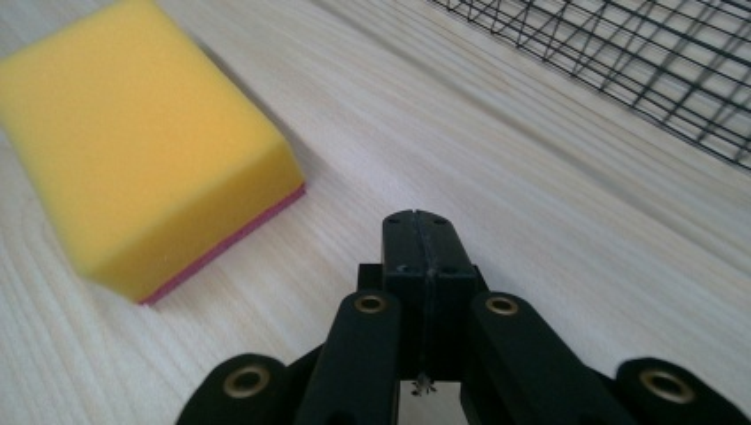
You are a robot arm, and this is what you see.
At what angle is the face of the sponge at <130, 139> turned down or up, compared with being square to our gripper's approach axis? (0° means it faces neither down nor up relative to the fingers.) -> up by 44 degrees
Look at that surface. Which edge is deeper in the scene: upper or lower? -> the upper edge
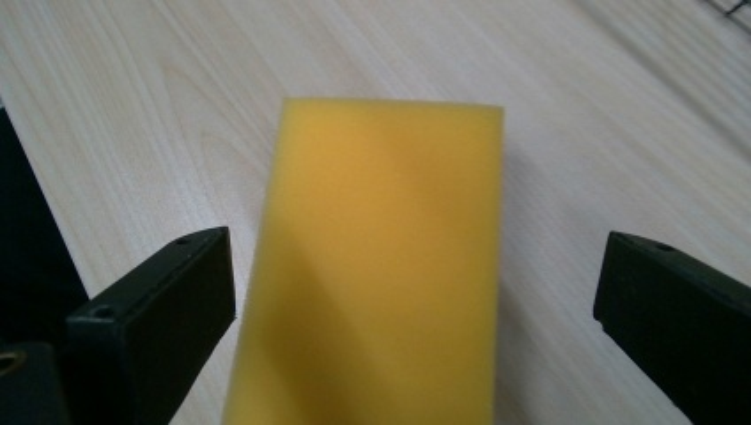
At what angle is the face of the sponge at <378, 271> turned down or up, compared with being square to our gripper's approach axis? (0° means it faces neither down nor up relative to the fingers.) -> up by 34 degrees
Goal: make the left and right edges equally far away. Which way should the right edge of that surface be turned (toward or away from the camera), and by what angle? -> turn it away from the camera by 5 degrees
